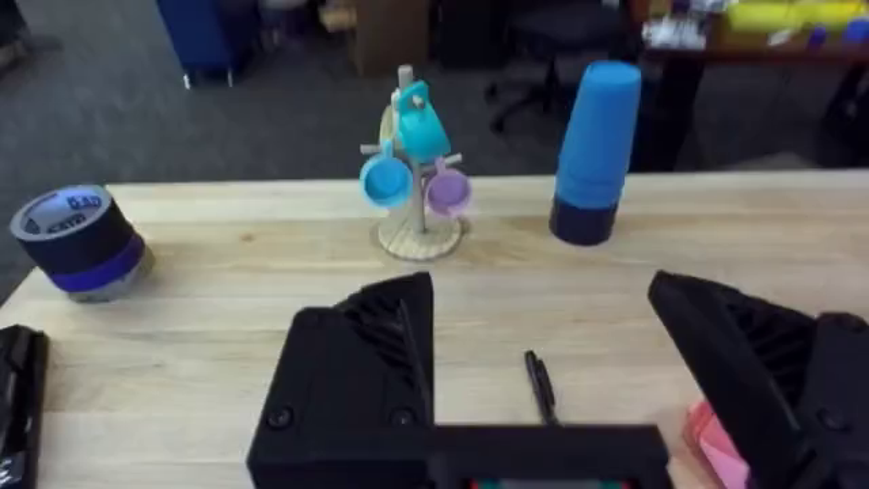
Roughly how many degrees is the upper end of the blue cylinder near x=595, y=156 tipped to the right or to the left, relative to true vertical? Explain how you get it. Ends: upper x=615, y=61; lower x=577, y=244
Axis, lower to upper (right, down, forward): (-0.01, -0.80, -0.60)
Up: (-0.03, -0.74, -0.67)
Result: 0°.
